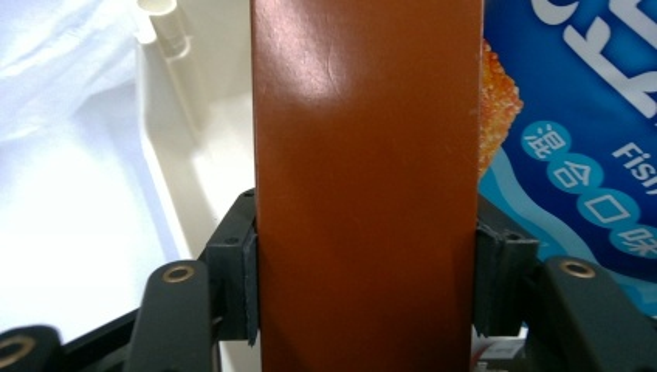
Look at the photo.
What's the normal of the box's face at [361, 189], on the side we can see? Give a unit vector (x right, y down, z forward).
(-0.01, 0.10, -1.00)
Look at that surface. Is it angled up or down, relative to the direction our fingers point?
Up
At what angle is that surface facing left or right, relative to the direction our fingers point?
1 deg left
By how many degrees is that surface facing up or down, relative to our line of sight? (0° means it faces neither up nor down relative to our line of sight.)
6 deg down
